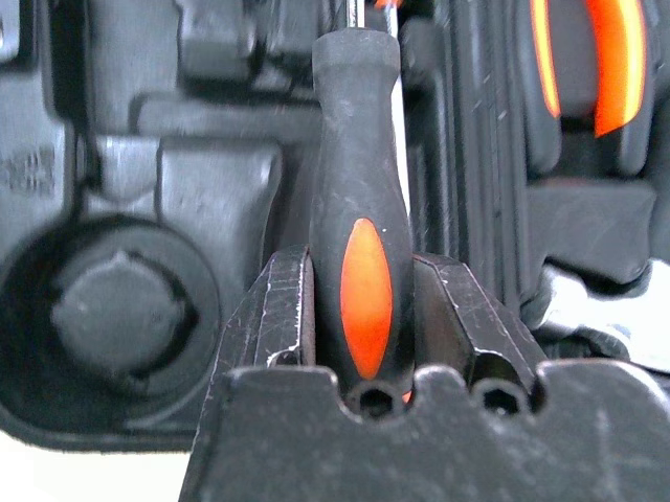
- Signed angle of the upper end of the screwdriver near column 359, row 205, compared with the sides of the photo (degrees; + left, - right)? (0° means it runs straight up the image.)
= 2
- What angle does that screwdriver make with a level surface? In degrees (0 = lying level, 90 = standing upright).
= 8°.
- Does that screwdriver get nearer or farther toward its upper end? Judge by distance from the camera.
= Farther.
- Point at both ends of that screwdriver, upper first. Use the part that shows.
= column 353, row 0 and column 365, row 392
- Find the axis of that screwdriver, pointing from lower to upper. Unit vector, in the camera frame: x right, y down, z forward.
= [-0.02, -0.99, 0.17]
